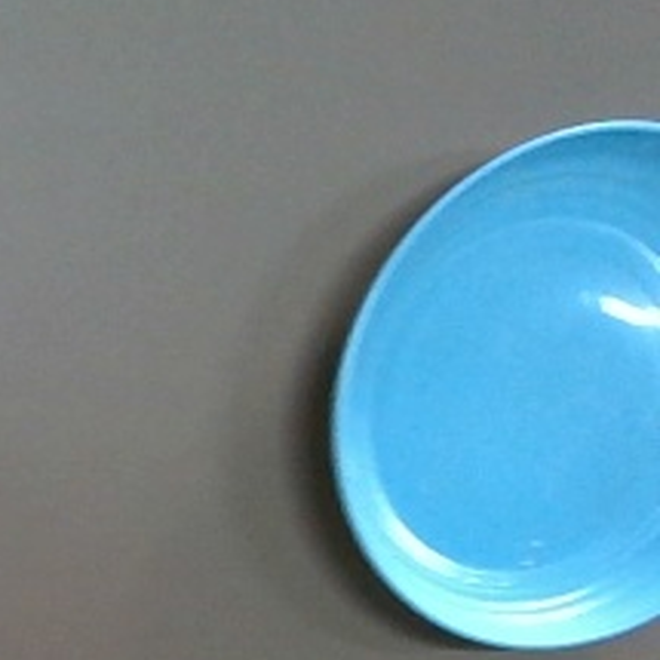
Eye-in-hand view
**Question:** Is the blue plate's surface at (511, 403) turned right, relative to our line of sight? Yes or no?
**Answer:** yes

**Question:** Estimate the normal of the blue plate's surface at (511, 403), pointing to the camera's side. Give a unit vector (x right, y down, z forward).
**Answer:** x=0.54, y=-0.02, z=-0.84

